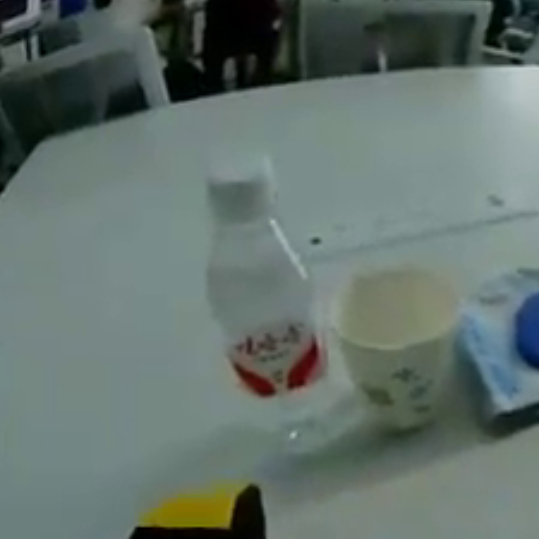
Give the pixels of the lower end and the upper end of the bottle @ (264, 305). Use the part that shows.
(313, 444) and (233, 161)
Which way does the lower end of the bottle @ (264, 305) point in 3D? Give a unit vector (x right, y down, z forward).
x=0.23, y=0.90, z=0.37
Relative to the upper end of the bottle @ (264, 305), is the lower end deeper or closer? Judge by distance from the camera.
deeper
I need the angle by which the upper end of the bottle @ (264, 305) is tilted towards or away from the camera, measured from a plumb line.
12 degrees away from the camera
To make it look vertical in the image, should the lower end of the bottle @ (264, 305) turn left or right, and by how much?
turn it 16 degrees left
